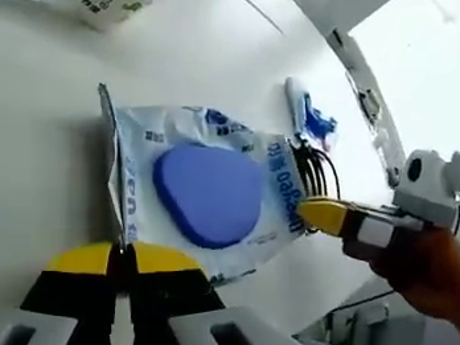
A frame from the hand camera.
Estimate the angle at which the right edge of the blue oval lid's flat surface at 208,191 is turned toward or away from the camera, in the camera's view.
45° away from the camera.
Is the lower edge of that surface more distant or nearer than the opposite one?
Nearer.
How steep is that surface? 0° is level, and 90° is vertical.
3°.
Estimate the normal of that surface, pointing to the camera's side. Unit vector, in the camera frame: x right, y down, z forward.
(0.74, -0.30, -0.61)
